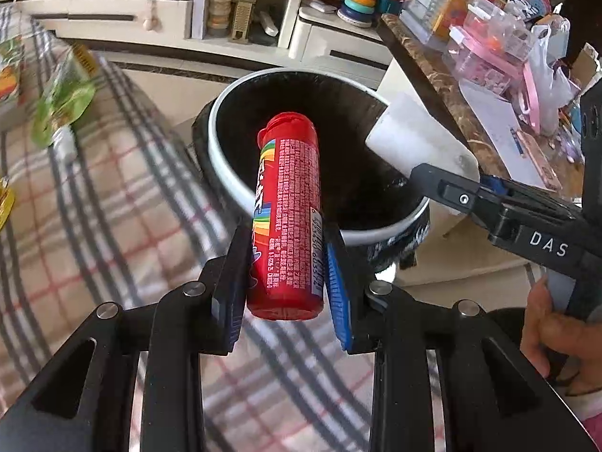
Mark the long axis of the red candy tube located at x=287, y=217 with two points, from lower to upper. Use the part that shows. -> x=284, y=321 and x=291, y=112
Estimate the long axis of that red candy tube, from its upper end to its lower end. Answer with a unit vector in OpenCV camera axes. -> x=-0.01, y=0.92, z=-0.40
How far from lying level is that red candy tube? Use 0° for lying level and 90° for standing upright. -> 6 degrees
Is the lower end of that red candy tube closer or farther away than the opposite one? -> Closer
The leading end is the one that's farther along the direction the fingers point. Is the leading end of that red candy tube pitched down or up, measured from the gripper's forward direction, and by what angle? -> 38 degrees up
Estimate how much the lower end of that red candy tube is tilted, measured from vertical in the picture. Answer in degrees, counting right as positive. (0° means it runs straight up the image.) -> -2
